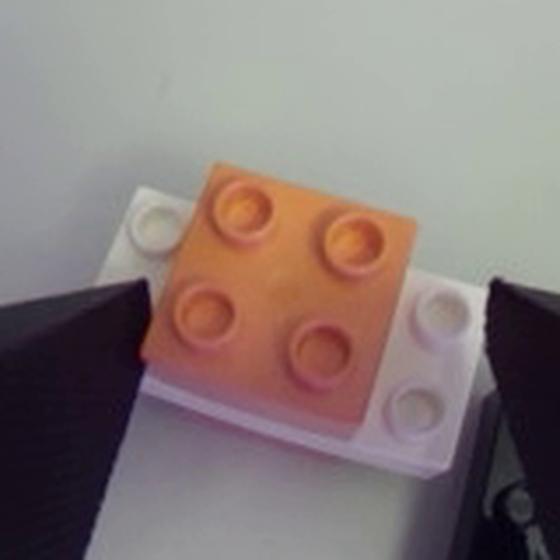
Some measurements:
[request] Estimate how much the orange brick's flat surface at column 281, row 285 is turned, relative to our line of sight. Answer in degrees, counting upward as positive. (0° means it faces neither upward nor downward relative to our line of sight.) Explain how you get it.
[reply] Normal (right, down, forward): (0.00, -0.30, -0.95)
Result: 17
